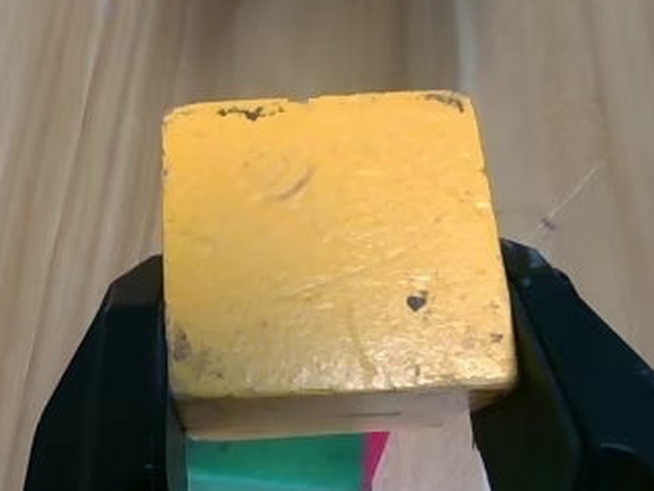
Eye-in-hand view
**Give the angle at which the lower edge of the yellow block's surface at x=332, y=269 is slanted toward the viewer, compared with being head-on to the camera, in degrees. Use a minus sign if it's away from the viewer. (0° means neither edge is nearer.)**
22

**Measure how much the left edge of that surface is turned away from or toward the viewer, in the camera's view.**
3° toward the viewer

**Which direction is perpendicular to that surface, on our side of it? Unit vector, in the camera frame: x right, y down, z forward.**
[0.04, -0.40, -0.92]

